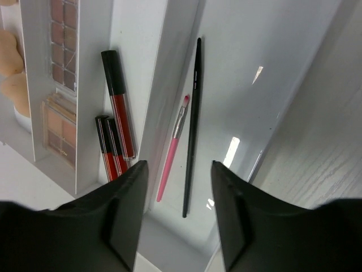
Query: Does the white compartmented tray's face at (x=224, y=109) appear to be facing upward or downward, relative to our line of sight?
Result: Down.
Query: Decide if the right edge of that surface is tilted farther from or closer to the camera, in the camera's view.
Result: Closer.
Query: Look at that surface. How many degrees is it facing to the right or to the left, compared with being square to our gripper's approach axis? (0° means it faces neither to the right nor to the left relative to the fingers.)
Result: 31° left.
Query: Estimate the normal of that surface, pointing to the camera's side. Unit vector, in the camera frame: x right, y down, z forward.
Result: [-0.48, 0.33, -0.81]
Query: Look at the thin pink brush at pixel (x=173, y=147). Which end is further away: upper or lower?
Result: Lower.
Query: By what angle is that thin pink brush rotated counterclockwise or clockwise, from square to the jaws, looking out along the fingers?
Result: 16° CW.
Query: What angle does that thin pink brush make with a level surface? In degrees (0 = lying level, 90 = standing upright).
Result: 1°.
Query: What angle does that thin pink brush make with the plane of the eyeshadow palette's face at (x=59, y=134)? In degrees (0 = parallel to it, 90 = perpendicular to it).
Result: 0°.
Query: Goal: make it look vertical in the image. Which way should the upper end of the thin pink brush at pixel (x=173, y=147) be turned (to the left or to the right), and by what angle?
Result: Turn it 15° left.
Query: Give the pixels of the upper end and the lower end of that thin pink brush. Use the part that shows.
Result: (x=187, y=94) and (x=158, y=201)
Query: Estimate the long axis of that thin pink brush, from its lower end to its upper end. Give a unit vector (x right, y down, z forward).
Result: [0.24, -0.85, -0.47]
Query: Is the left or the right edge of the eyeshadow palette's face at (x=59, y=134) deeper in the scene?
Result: Left.
